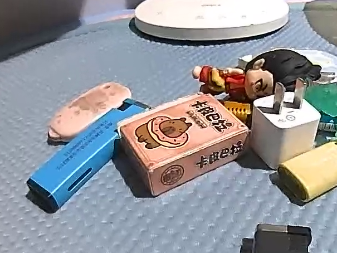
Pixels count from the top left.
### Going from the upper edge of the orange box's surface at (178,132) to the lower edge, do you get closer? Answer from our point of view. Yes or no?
Yes.

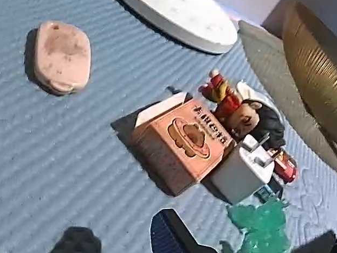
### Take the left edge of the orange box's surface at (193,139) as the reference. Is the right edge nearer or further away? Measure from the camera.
Further away.

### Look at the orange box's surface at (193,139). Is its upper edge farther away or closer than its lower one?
Farther away.

